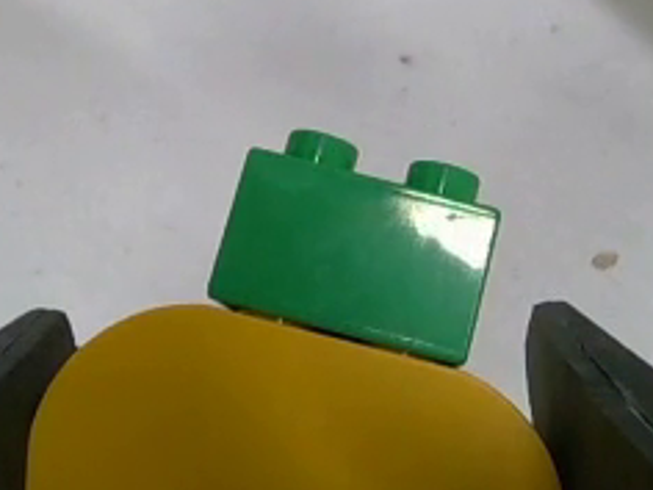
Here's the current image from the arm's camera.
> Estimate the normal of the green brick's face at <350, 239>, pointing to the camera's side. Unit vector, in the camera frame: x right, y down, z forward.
(-0.06, -0.13, -0.99)
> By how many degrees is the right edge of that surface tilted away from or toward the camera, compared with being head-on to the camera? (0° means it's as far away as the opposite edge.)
toward the camera by 2°
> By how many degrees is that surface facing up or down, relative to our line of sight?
up by 8°
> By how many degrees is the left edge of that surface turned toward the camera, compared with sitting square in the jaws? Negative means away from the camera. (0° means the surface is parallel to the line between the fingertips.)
-2
